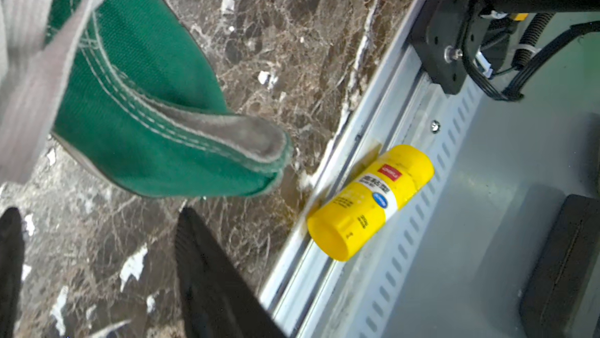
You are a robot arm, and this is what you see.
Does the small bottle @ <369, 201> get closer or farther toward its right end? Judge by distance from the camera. Farther
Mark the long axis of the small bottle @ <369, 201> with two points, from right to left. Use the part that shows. <421, 151> and <320, 248>
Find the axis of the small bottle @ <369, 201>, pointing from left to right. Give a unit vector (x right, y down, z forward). (0.61, -0.52, 0.60)
